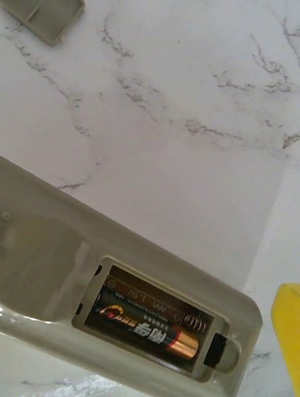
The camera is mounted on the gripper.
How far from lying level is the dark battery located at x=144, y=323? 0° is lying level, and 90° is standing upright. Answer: 1 degree
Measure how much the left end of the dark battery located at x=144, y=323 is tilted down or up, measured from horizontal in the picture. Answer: Up by 28 degrees
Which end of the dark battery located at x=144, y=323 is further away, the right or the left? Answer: The right end
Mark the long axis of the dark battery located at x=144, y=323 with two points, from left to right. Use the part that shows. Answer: x=96, y=298 and x=197, y=351
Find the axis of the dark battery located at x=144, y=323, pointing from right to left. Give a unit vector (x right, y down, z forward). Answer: [-0.79, -0.52, -0.33]
